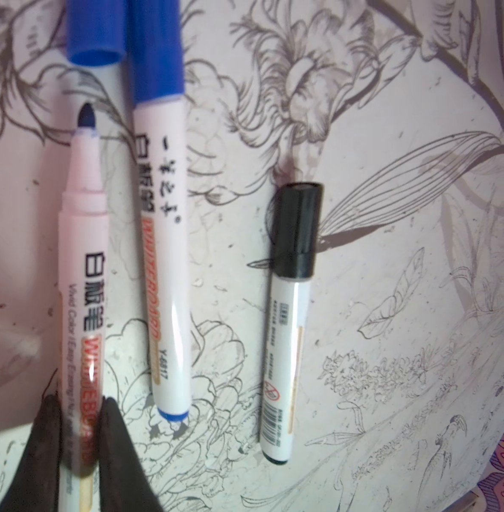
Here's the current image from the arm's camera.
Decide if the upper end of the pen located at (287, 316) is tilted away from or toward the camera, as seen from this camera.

Toward the camera

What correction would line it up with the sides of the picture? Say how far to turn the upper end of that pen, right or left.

Turn it left by 5 degrees

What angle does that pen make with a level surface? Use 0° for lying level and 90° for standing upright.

1 degree

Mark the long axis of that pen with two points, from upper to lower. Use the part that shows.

(299, 182) and (273, 463)

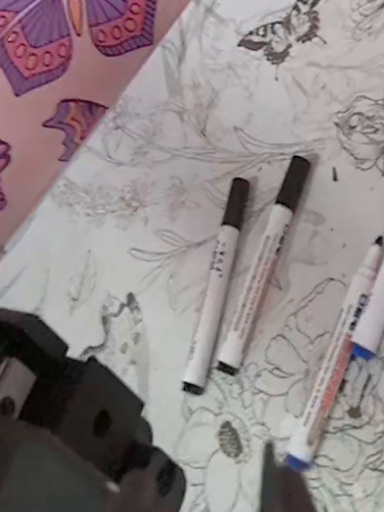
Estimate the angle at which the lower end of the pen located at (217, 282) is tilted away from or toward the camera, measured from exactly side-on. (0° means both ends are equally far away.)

Toward the camera by 13 degrees

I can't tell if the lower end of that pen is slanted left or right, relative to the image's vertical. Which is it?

Left

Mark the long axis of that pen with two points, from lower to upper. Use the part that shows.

(193, 394) and (241, 178)

